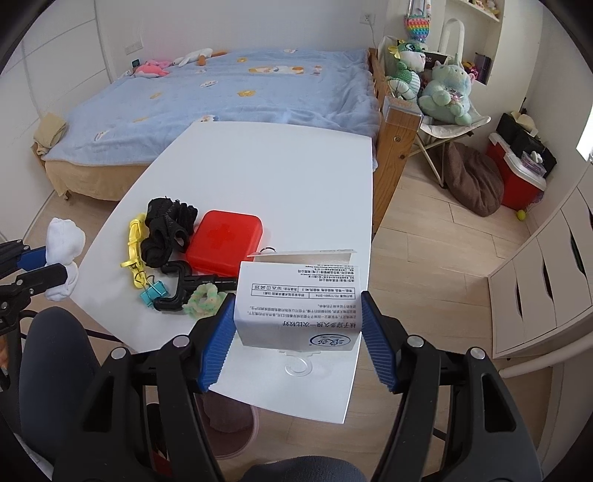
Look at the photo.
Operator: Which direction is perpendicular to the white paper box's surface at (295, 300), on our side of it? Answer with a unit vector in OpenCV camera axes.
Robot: [-0.01, -0.50, -0.87]
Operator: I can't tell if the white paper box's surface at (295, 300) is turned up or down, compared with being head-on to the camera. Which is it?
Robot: up
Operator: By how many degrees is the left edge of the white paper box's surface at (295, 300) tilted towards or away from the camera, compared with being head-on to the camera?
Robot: 1° away
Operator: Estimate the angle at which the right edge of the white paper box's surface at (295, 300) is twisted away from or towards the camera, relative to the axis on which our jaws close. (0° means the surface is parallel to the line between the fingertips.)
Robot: 1° towards
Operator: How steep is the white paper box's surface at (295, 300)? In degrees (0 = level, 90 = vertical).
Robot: 4°
